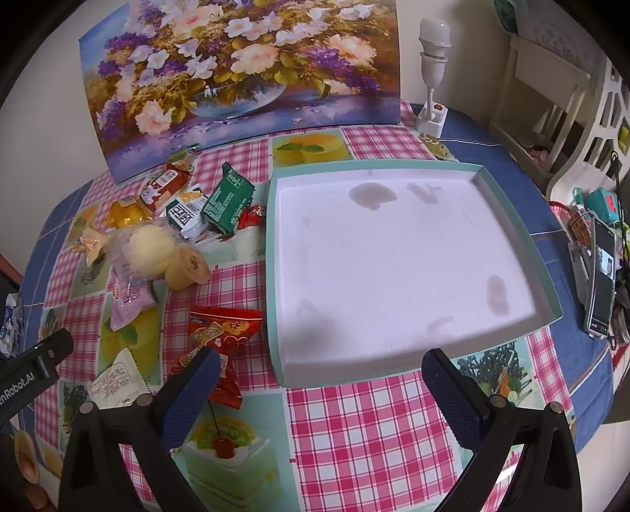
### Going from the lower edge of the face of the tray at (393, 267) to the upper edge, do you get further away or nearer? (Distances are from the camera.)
further away

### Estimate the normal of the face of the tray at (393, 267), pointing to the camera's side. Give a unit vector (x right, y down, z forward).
x=-0.07, y=-0.54, z=-0.84

